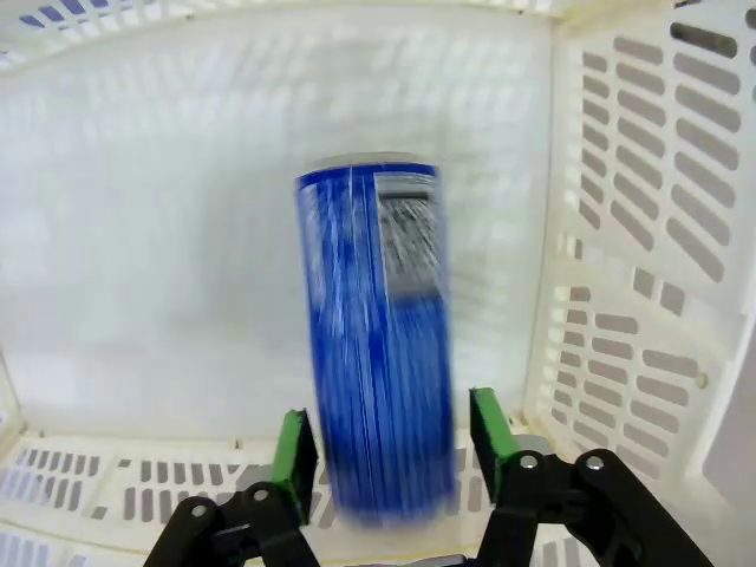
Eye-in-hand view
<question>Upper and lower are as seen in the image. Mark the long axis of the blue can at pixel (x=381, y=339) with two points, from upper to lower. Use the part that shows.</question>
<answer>(x=370, y=156) and (x=393, y=522)</answer>
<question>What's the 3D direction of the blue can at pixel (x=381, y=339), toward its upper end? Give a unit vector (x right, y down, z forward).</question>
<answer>x=-0.06, y=-1.00, z=-0.03</answer>
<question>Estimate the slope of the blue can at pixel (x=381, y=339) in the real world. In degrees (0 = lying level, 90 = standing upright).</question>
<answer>17°</answer>
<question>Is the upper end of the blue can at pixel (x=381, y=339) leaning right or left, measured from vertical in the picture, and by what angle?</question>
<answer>left by 4°</answer>
